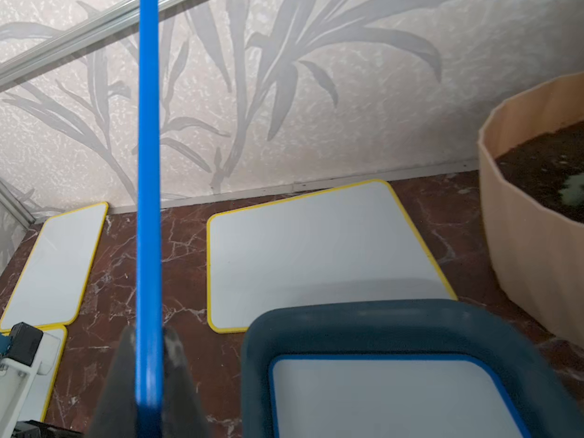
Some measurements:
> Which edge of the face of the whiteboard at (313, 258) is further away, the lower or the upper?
the upper edge
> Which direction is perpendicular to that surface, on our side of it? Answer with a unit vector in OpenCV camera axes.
(-0.16, -0.61, -0.78)
